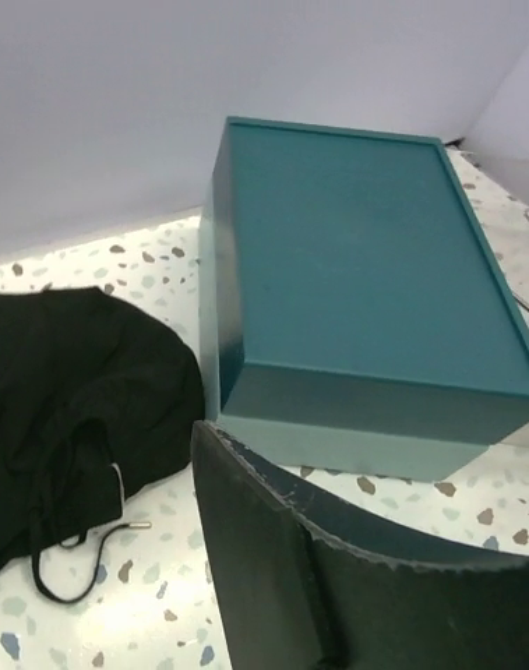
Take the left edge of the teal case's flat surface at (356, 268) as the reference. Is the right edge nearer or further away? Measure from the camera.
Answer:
Further away.
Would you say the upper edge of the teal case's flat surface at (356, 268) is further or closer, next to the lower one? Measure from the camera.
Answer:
Further.
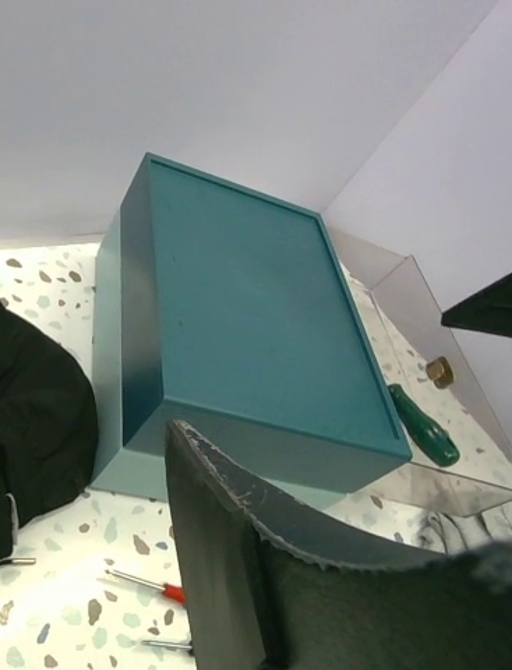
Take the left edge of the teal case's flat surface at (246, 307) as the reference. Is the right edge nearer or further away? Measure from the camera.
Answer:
Further away.
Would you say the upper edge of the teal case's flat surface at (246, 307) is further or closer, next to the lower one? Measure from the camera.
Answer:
Further.
